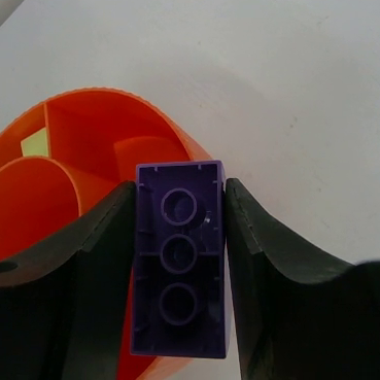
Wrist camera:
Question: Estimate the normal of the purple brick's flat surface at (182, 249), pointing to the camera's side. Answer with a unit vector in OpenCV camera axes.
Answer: x=-0.17, y=-0.14, z=-0.97

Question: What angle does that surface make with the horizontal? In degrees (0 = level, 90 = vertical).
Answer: 14 deg

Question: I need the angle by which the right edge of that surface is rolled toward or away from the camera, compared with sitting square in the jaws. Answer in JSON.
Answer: {"direction": "toward", "degrees": 8}

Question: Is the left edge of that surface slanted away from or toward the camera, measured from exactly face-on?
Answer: away

